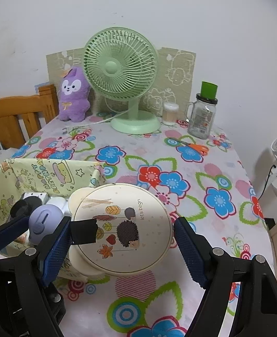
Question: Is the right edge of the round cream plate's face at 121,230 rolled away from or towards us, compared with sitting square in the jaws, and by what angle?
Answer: 6° away from us.

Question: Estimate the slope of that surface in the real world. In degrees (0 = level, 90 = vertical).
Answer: 9°.

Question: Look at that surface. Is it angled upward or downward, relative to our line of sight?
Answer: Upward.

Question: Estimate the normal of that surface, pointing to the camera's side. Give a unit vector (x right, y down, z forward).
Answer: (0.17, -0.68, -0.71)

